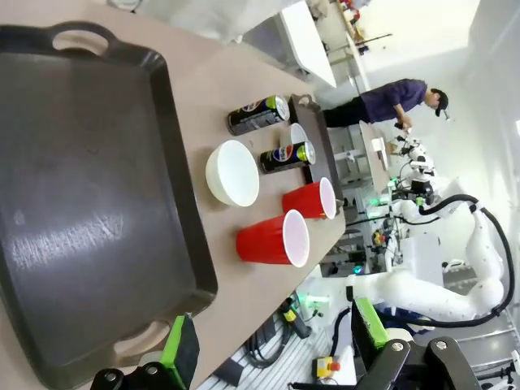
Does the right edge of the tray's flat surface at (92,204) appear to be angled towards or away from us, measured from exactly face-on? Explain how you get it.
Normal (right, down, forward): [0.84, -0.18, -0.51]
Result: away
